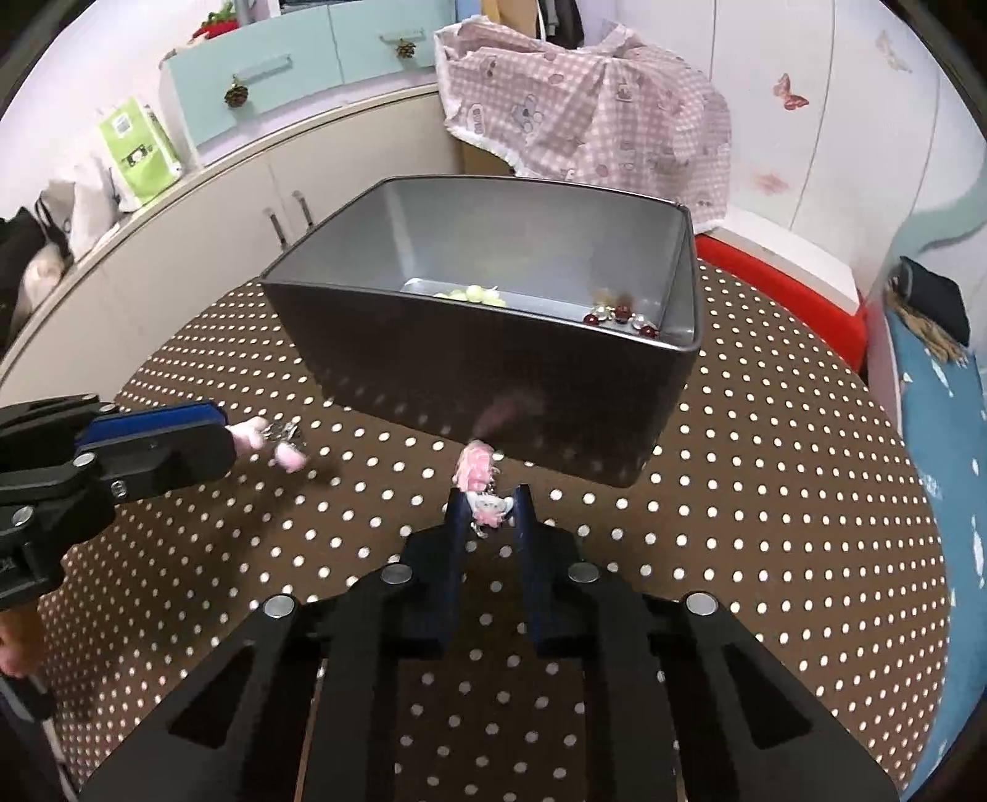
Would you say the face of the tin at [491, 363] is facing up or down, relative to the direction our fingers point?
down
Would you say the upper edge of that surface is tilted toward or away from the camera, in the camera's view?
toward the camera
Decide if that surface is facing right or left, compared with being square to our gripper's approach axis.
left
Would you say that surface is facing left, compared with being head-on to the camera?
yep
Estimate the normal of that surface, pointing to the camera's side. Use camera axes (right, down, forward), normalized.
(-0.35, 0.75, -0.56)
